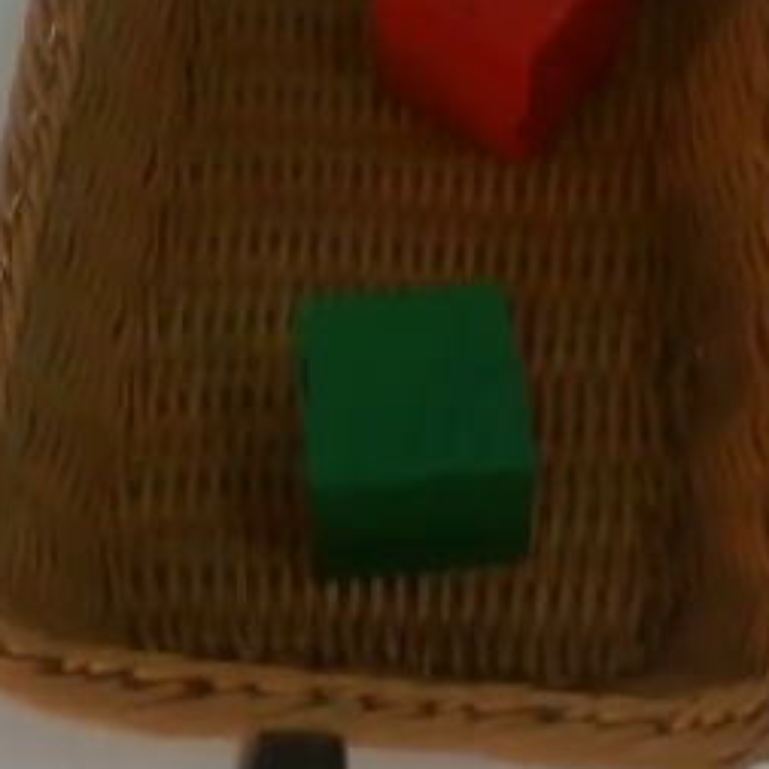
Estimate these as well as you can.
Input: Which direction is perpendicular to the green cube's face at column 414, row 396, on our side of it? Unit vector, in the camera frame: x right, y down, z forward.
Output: [-0.01, -0.49, -0.87]
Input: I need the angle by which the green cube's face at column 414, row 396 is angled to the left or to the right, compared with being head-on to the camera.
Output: 0 degrees.
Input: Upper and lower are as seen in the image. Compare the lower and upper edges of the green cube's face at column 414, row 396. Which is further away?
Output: Upper.
